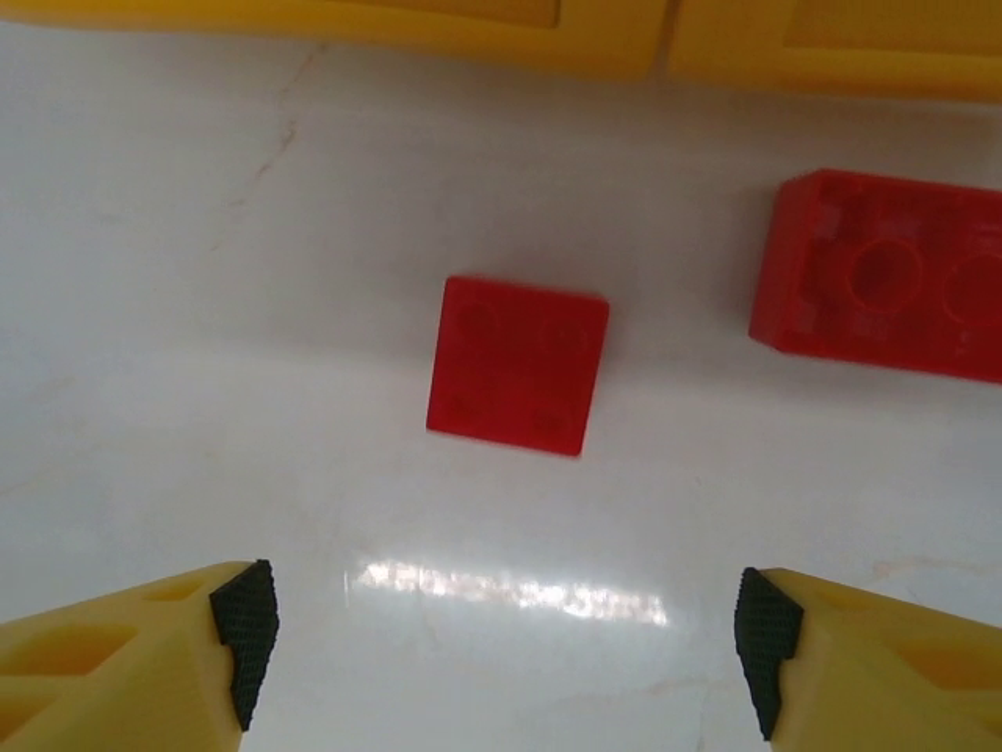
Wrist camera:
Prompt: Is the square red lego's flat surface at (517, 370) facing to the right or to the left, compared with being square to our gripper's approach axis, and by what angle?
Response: 5° left

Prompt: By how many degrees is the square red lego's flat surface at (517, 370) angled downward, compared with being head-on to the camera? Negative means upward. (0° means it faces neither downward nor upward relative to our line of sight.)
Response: 12

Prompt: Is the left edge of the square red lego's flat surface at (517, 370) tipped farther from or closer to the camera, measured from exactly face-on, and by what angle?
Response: 4° farther

